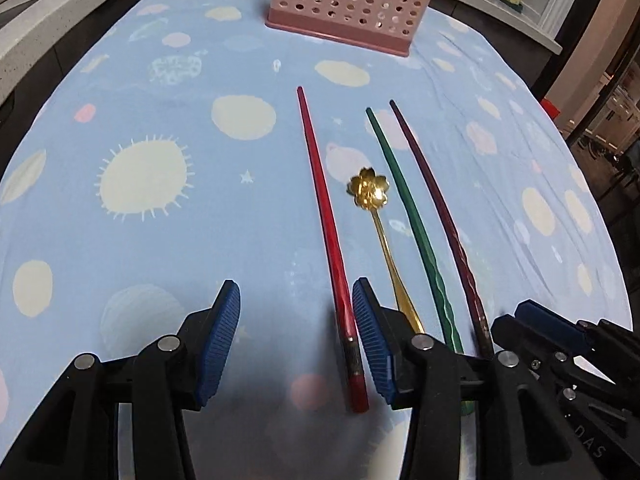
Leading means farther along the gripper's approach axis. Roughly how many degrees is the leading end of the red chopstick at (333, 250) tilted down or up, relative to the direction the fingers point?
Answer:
Up by 42°.
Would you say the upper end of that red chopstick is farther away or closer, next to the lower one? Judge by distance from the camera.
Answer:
Farther away.
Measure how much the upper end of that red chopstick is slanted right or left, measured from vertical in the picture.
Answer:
Left by 11°.
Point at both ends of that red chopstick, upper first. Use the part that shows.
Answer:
(298, 86) and (360, 412)
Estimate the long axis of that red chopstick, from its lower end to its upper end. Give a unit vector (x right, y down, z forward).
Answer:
[-0.16, -0.89, 0.42]
